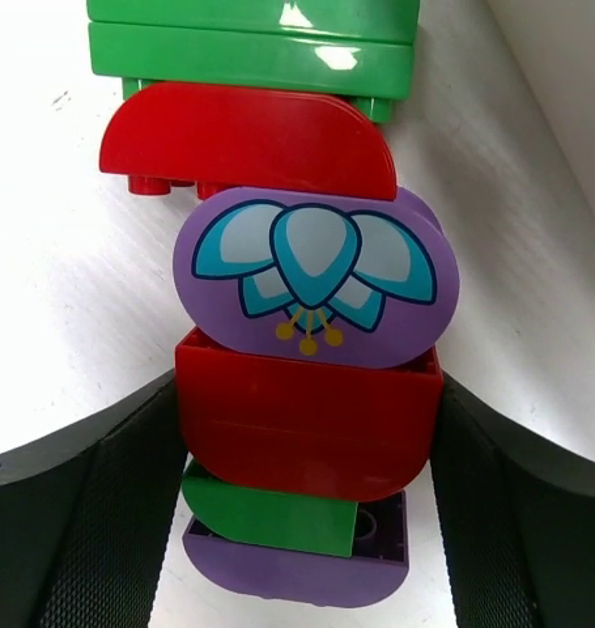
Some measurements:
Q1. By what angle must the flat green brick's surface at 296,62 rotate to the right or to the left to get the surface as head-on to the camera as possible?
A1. Turn it right by 6 degrees

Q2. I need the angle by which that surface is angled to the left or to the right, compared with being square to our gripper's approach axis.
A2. Left by 3 degrees

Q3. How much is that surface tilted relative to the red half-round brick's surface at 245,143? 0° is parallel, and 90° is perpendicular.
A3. 3 degrees

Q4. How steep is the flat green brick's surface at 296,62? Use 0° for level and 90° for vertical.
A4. 4 degrees

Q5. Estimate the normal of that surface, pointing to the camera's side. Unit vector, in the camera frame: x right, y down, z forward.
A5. (-0.11, 0.32, -0.94)

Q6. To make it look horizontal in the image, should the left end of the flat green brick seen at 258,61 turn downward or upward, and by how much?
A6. Turn it down by 5 degrees

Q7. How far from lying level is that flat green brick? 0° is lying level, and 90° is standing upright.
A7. 3 degrees

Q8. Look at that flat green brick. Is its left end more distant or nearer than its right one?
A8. More distant

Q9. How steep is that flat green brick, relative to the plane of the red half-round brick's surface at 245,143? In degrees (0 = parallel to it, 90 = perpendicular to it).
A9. 2 degrees

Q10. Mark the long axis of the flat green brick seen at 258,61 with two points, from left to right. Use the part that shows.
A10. 90,46 and 411,76

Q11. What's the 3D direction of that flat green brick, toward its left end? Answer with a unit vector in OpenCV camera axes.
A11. (-0.99, -0.11, 0.10)

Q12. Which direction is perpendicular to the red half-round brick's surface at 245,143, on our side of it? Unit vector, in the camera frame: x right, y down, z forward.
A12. (-0.17, 0.32, -0.93)

